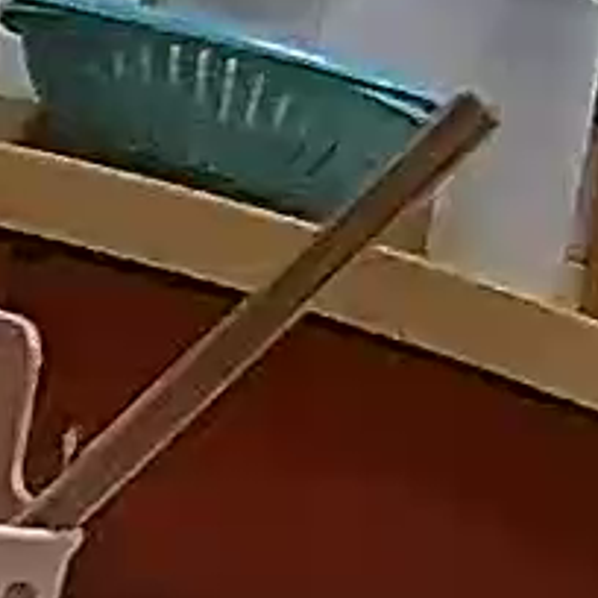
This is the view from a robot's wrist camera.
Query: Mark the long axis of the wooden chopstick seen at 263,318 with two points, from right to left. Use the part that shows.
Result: 484,105 and 36,532
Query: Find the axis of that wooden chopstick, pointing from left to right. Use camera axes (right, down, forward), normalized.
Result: (0.72, -0.67, -0.17)
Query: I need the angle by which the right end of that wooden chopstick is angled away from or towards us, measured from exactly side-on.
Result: 12 deg towards us
